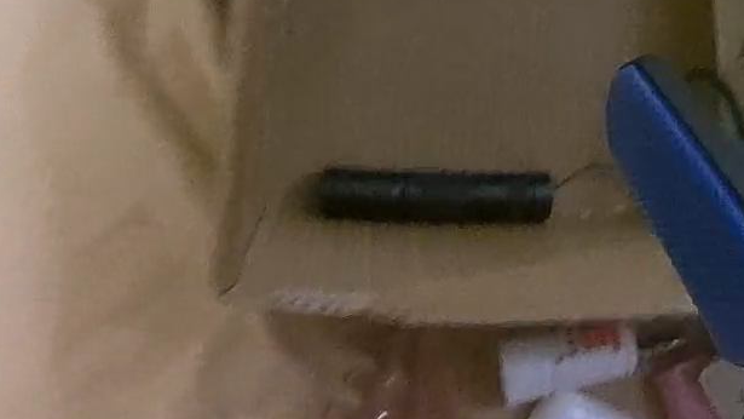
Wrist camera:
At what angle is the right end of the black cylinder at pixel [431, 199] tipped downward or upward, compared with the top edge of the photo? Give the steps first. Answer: Ends: right [557, 198]; left [304, 193]
Result: Downward by 1 degree.
